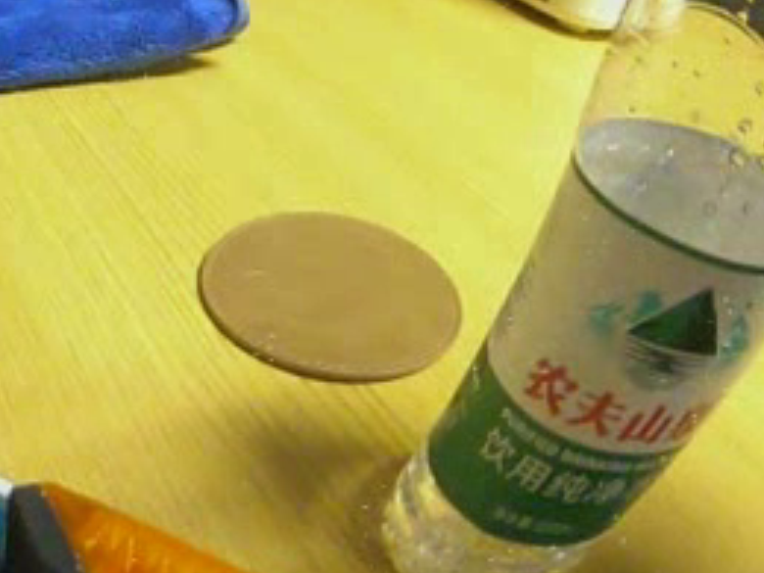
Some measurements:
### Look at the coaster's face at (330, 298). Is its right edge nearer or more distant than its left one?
More distant.

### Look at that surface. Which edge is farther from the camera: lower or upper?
Upper.

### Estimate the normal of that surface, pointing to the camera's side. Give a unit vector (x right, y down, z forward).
(0.29, -0.75, -0.60)

